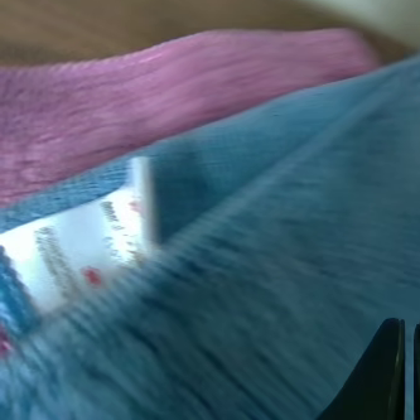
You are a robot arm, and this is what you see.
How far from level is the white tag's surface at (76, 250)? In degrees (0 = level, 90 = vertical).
3 deg
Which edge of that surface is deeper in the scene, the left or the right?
Left
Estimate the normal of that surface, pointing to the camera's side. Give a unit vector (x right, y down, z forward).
[-0.10, -0.08, -0.99]
